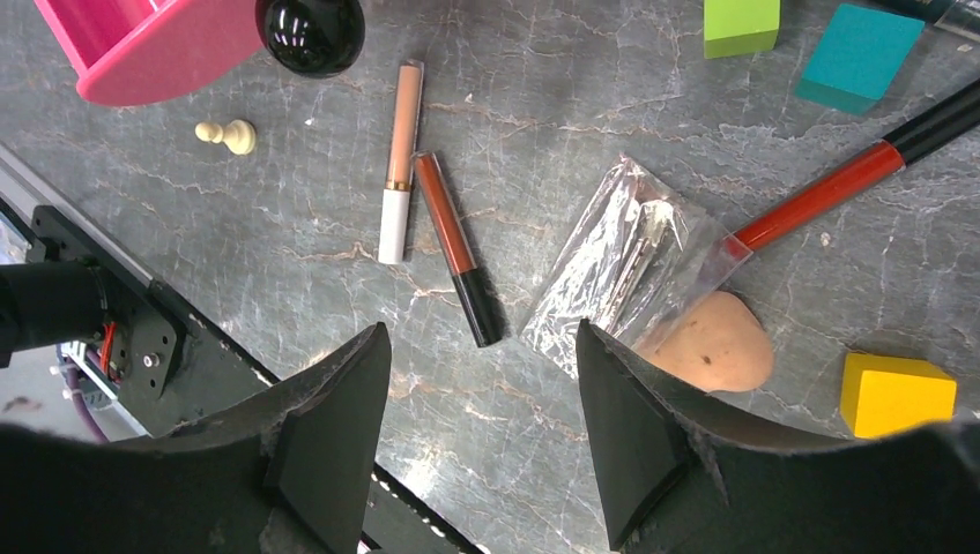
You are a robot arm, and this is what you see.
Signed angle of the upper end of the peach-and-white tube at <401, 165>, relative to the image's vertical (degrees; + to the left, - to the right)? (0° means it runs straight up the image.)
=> -7
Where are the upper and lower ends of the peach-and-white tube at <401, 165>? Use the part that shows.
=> <414, 59> and <389, 264>
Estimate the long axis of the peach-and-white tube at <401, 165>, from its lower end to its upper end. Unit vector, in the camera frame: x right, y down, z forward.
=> [0.15, -0.98, -0.16]
